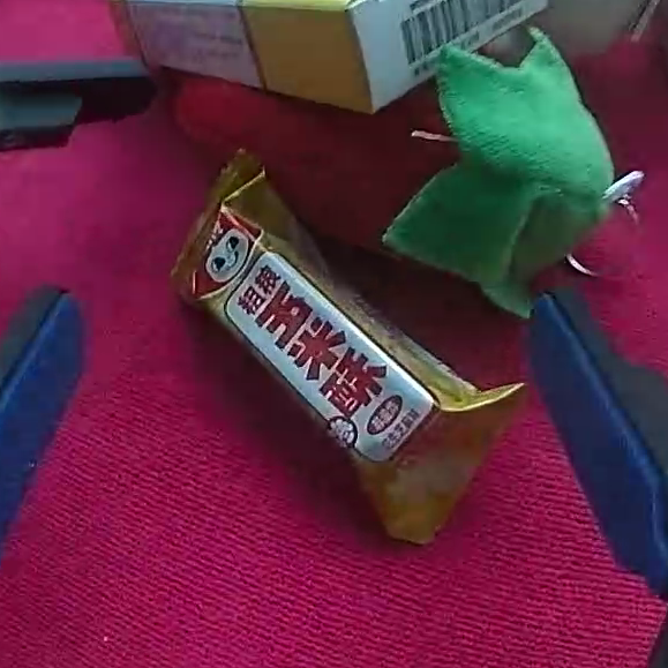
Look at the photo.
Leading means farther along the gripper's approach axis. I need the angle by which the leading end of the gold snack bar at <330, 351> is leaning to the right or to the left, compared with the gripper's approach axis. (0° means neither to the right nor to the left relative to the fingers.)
43° left.
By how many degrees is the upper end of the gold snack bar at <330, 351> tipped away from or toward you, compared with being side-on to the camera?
21° away.
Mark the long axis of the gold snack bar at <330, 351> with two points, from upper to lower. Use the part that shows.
<187, 197> and <479, 496>
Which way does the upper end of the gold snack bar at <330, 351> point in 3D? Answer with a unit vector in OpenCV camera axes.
[-0.66, -0.68, 0.34]
